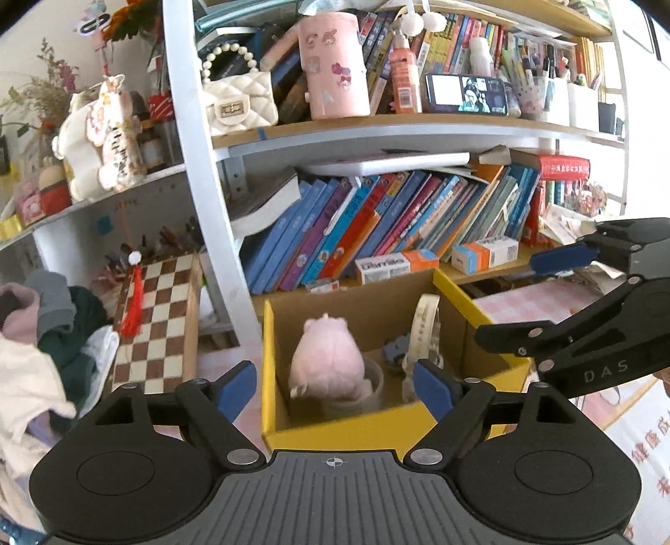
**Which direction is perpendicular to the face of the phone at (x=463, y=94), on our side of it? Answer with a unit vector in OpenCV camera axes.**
[0.05, 0.29, -0.95]

